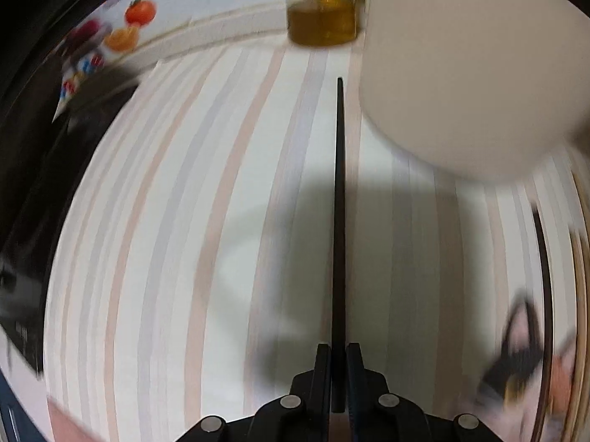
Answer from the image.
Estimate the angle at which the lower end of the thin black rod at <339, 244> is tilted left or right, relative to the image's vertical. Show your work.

Ends: lower <337, 412>; upper <341, 77>
Result: left by 1°

